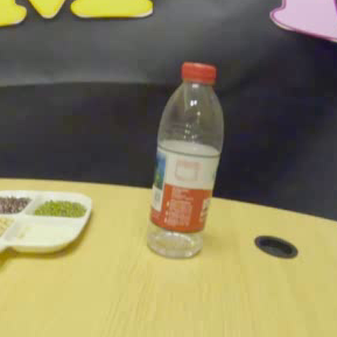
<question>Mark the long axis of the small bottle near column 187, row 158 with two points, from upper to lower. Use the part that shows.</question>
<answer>column 199, row 63 and column 169, row 256</answer>
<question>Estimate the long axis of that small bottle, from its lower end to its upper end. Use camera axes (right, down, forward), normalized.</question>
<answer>x=0.14, y=-0.98, z=-0.16</answer>
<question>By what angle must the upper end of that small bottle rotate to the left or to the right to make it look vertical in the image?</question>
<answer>turn it to the left by 9°</answer>
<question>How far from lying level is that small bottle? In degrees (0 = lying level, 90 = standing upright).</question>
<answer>85°</answer>
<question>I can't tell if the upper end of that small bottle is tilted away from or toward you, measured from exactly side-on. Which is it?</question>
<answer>toward me</answer>
